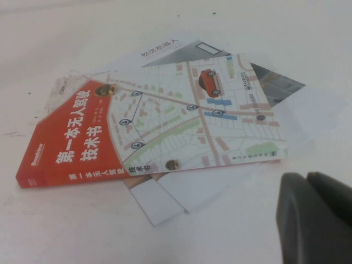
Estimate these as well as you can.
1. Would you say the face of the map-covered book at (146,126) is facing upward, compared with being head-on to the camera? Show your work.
Normal (right, down, forward): [-0.11, -0.76, -0.64]
Result: Yes.
